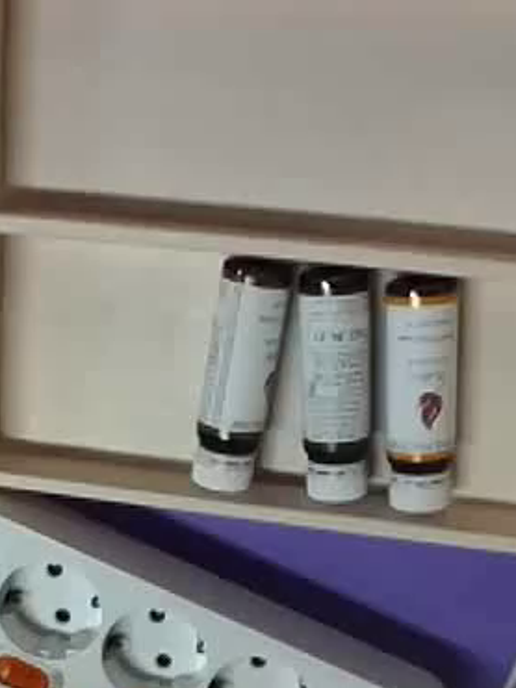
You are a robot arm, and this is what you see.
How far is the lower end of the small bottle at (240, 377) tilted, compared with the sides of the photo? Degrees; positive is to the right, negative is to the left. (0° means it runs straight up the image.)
-10
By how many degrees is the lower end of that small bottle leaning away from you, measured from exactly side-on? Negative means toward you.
13
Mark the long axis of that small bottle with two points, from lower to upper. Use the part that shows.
(220, 491) and (261, 258)
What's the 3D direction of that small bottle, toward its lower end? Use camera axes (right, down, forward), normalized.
(-0.17, 0.96, 0.20)
